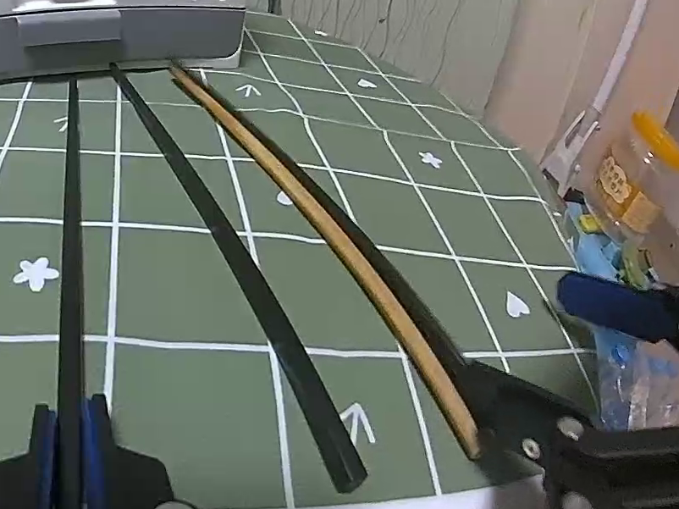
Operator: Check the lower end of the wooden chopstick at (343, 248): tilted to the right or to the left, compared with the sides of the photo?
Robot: Right.
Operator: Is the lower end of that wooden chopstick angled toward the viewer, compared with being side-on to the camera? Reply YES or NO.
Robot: YES
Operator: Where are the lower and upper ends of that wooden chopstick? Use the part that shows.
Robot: (483, 453) and (171, 66)
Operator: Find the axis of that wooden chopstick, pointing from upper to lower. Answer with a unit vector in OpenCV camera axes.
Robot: (0.56, 0.67, -0.49)
